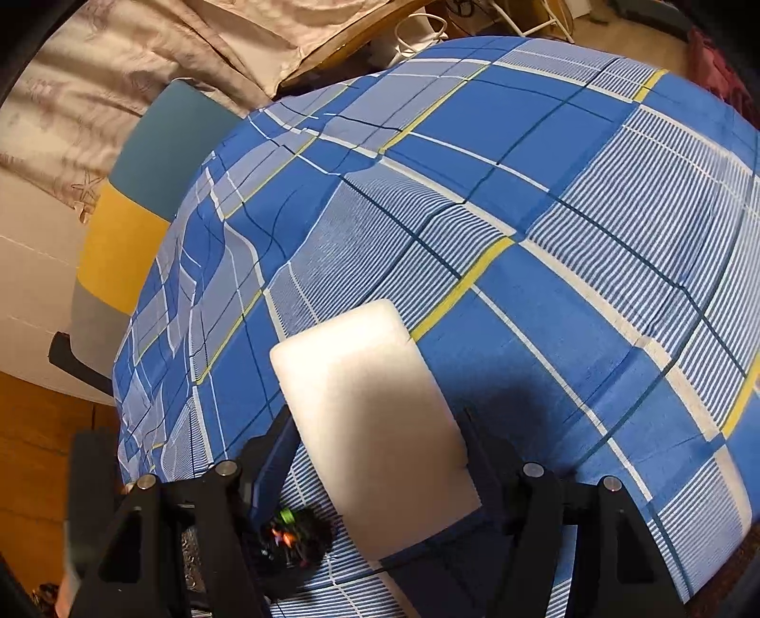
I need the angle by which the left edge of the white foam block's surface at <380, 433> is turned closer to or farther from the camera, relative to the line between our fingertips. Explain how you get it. Normal (right, down, forward): [0.03, -0.37, -0.93]
Line between the fingertips: [1.00, 0.00, 0.01]
Result: 1 degree closer
